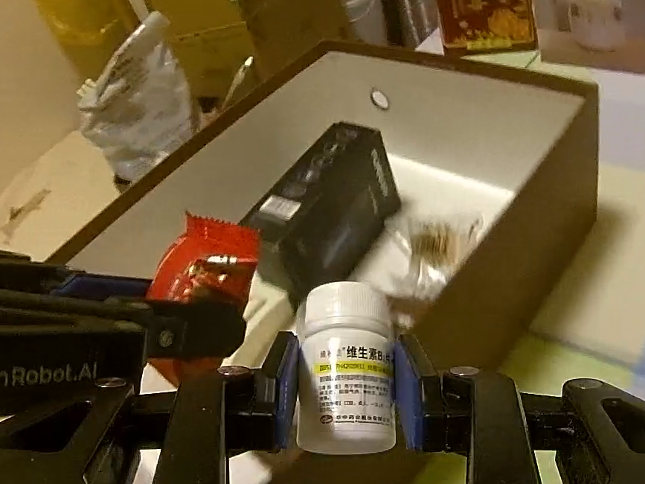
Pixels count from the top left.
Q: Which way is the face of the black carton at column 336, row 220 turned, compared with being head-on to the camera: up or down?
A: Down
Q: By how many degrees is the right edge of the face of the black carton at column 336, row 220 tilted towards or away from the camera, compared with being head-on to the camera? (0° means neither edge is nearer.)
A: Away by 51 deg
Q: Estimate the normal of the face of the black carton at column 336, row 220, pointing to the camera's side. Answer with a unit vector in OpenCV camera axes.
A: (0.75, 0.20, -0.63)
